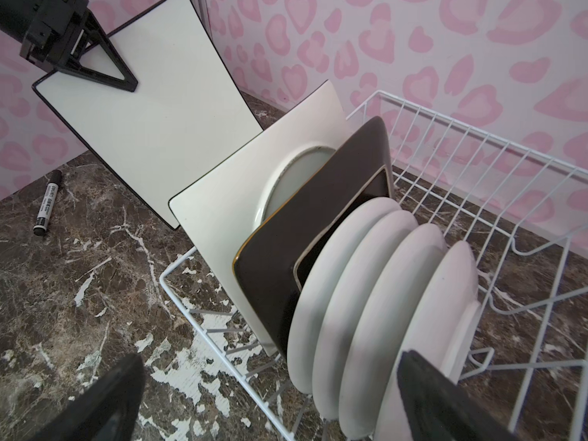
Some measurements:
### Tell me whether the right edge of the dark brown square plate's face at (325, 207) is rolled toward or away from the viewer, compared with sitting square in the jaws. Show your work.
Normal (right, down, forward): x=0.52, y=-0.08, z=-0.85
Line between the fingertips: x=0.99, y=0.00, z=0.11
Result: Away from the viewer.

